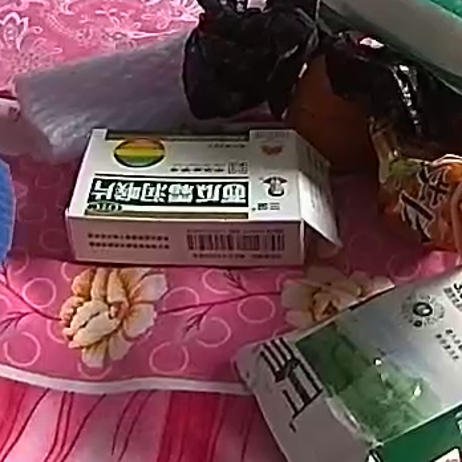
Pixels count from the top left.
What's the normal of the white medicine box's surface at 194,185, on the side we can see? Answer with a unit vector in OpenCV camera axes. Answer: (-0.04, -0.75, -0.66)
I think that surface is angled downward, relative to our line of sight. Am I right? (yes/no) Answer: no
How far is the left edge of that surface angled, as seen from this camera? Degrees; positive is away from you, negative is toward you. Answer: 5
